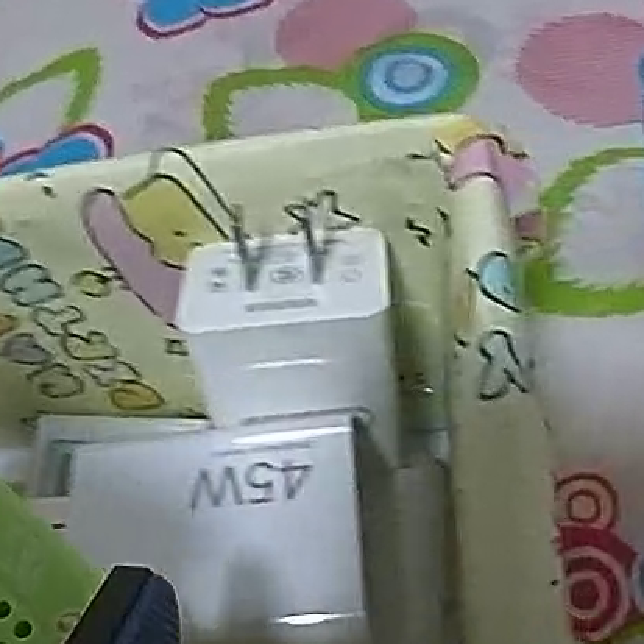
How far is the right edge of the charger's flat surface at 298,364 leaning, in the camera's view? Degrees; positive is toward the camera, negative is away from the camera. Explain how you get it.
Normal (right, down, forward): x=-0.03, y=0.59, z=-0.81
Result: 3

